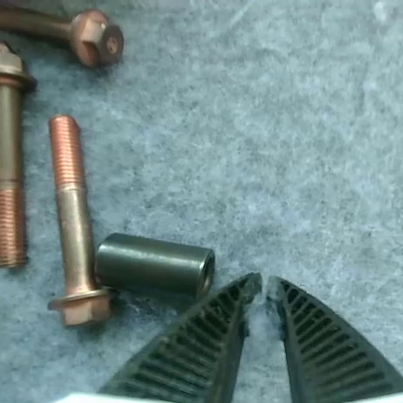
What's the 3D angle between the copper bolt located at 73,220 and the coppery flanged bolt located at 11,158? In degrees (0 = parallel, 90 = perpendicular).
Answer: 15°
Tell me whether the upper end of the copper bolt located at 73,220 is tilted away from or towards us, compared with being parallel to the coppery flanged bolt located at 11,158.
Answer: away from us
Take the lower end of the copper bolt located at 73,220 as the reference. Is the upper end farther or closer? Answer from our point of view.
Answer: farther
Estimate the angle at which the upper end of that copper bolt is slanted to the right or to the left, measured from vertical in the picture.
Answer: to the left by 7°
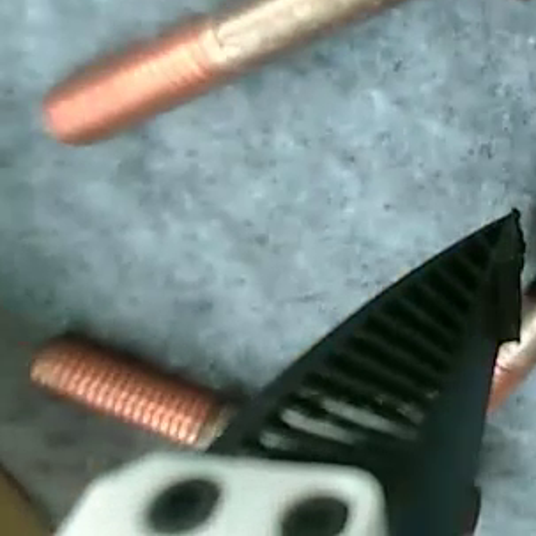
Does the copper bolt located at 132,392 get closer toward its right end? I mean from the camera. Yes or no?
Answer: yes
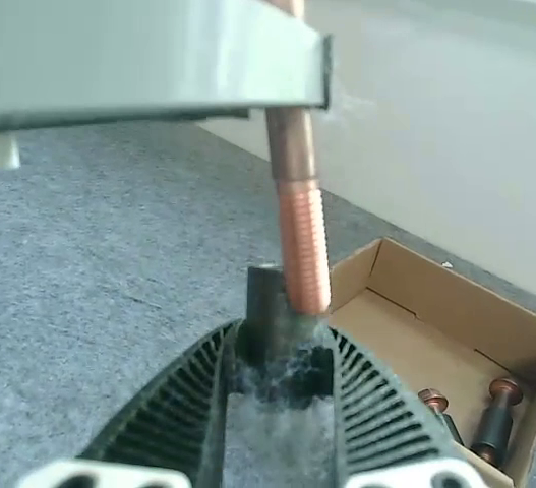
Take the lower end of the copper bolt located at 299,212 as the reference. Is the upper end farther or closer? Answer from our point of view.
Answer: closer
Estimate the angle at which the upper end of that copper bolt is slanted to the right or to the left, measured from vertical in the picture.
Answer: to the left by 7°
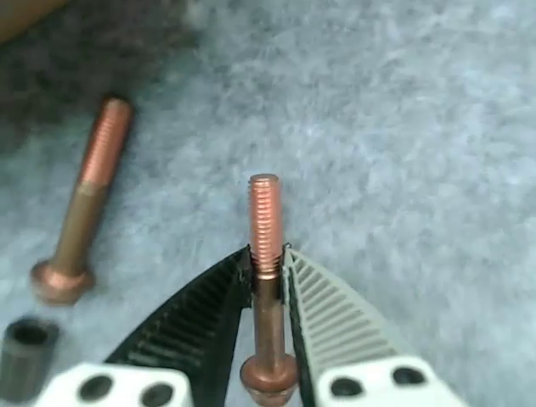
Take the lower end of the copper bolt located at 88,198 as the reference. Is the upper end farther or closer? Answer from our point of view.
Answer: closer
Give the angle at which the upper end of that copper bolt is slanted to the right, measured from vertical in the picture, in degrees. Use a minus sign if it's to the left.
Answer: 17
